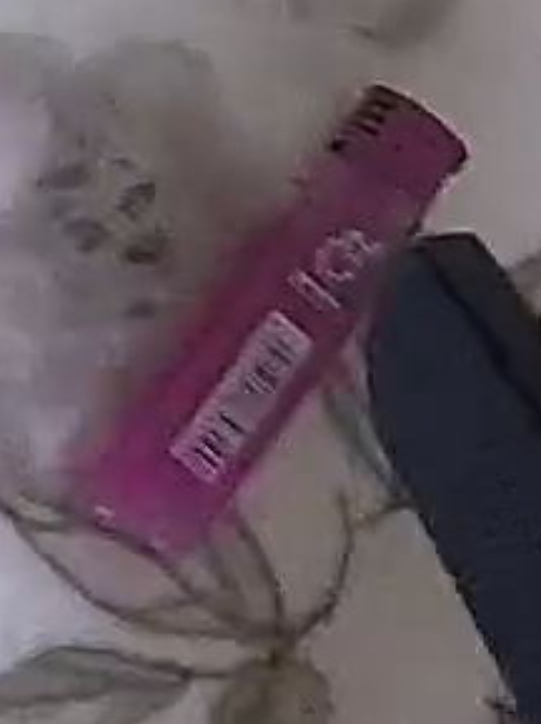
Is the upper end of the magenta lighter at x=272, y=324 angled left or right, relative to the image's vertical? Right
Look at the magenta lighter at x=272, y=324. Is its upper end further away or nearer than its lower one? Further away
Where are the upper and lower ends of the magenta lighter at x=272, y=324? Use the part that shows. x=422, y=104 and x=111, y=536
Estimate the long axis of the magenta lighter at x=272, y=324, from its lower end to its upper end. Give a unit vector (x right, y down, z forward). (0.56, -0.78, 0.28)
